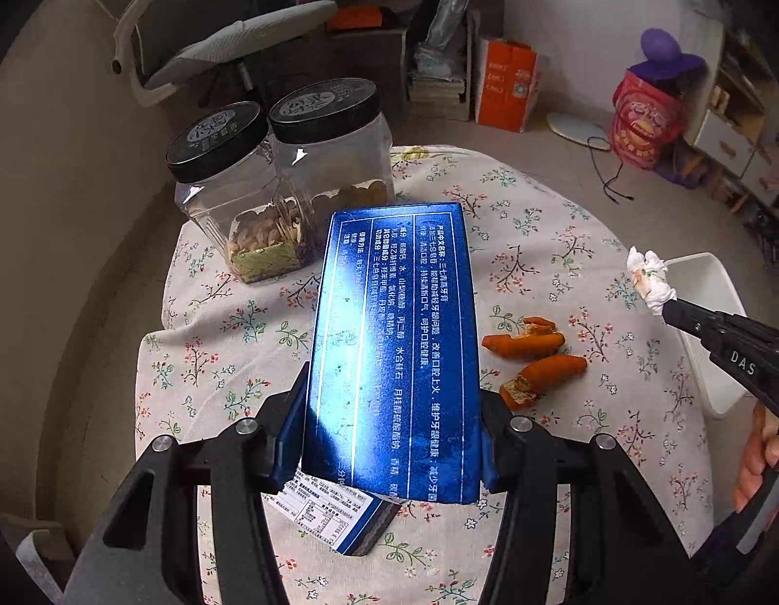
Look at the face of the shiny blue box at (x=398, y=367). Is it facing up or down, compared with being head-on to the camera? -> Up.
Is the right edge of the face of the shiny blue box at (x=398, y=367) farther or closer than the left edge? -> Closer.
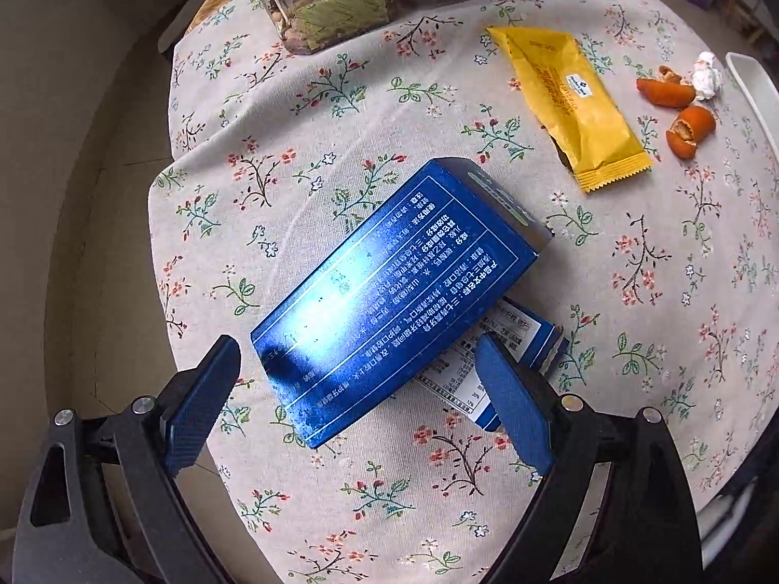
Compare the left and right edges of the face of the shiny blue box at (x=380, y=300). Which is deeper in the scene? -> Left.
